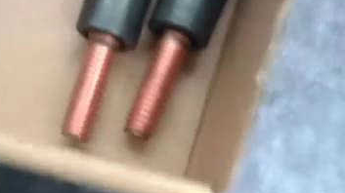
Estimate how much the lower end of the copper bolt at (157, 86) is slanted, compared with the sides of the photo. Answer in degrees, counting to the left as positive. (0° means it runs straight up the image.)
25

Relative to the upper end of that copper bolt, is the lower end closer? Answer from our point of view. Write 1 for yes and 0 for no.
1

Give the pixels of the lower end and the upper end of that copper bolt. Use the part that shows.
(134, 135) and (182, 33)

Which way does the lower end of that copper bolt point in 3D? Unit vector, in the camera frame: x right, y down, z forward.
[-0.42, 0.89, -0.17]

